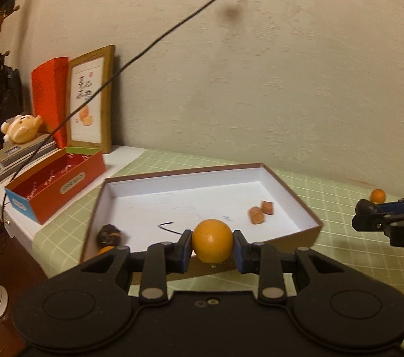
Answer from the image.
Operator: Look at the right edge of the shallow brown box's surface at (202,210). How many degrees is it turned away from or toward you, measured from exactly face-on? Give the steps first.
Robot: Normal (right, down, forward): [0.00, -0.87, -0.50]
Result: 1° toward me
